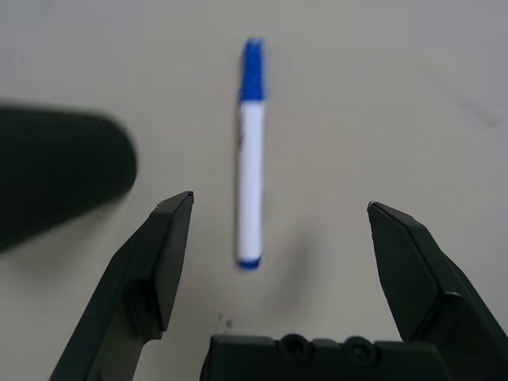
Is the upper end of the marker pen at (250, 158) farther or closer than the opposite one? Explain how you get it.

Ends: upper (254, 38); lower (246, 270)
Axis, lower to upper (right, down, forward): (0.04, -0.96, -0.27)
Result: Closer

